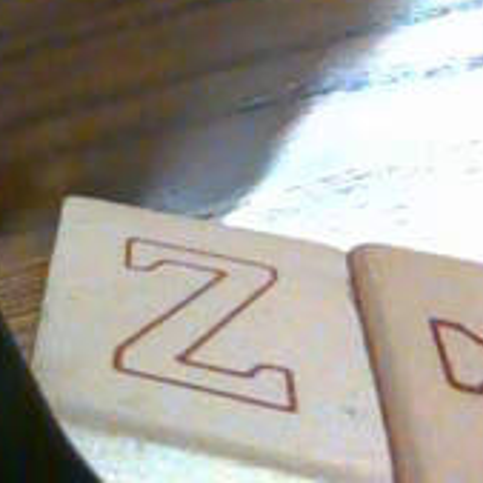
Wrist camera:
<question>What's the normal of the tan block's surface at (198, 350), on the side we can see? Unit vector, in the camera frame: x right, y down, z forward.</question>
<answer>(0.24, -0.73, -0.64)</answer>
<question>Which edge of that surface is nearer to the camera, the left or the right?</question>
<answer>left</answer>
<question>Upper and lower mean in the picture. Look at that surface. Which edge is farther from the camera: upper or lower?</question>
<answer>upper</answer>
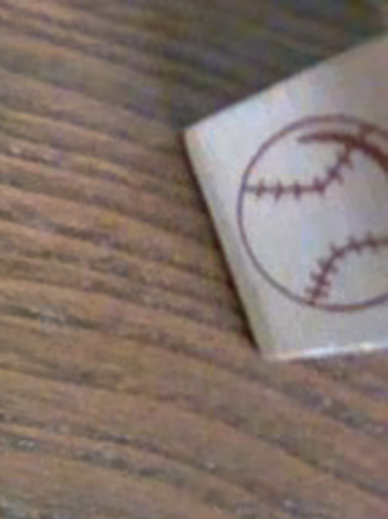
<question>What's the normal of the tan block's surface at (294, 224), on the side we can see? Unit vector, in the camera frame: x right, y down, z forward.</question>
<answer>(-0.73, 0.28, -0.63)</answer>
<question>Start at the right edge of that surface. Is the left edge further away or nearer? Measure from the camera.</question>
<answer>further away</answer>
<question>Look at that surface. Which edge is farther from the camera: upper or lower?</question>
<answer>lower</answer>
